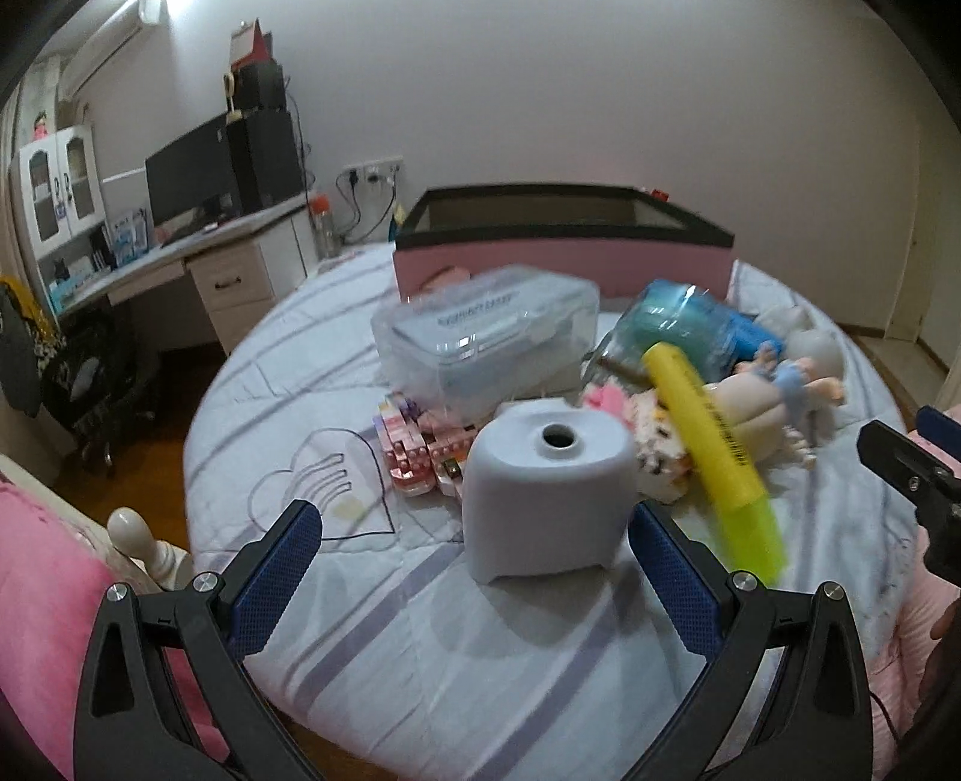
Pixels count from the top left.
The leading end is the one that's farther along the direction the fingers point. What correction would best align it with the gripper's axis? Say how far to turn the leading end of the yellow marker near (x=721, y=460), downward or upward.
Turn it down by 39°.
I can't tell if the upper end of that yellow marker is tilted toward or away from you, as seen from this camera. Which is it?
Away.
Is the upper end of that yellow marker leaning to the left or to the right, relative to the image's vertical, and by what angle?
Left by 25°.
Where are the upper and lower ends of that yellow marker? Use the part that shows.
(x=657, y=343) and (x=769, y=584)
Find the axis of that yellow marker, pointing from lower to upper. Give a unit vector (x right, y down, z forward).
x=-0.21, y=-0.79, z=0.58
